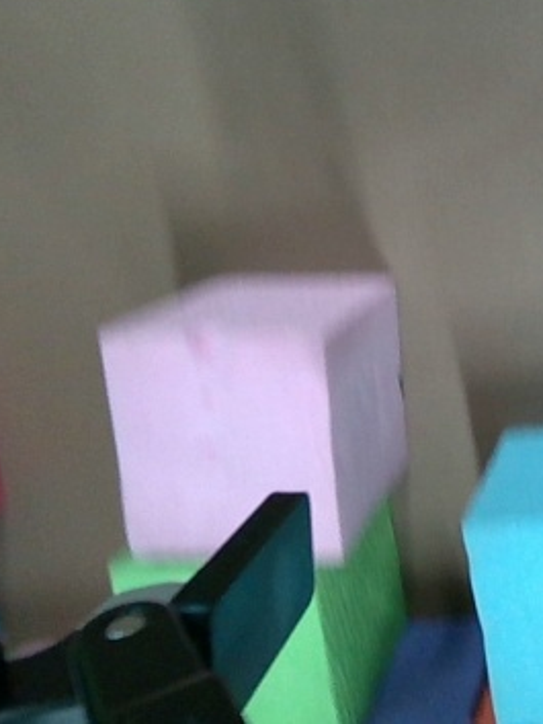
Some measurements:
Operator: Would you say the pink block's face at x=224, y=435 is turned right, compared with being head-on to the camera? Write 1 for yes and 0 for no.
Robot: 0
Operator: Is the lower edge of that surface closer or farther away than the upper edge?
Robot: Farther away.
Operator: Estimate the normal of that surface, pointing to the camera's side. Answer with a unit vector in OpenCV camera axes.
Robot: x=-0.41, y=0.28, z=-0.87
